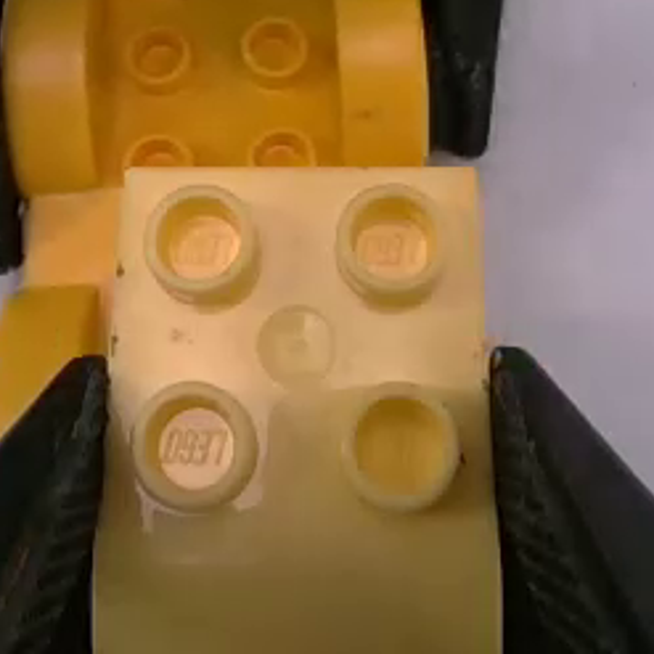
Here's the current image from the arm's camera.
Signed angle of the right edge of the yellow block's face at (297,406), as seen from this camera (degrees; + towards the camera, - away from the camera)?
2
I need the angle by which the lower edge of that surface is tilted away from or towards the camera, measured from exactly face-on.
towards by 4 degrees
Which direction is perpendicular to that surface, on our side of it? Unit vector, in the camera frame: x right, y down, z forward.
x=-0.01, y=-0.13, z=-0.99
